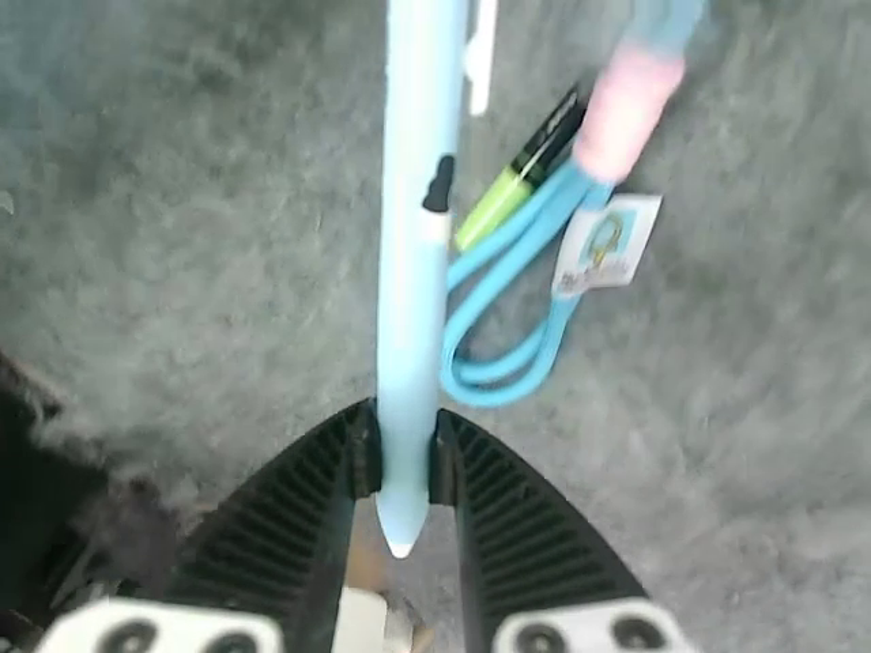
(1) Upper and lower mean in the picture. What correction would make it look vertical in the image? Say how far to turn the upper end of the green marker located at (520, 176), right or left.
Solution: Turn it 40° left.
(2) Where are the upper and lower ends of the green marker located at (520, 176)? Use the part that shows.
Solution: (587, 96) and (459, 249)
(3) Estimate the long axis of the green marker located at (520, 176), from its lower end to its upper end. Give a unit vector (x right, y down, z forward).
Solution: (0.62, -0.71, -0.33)
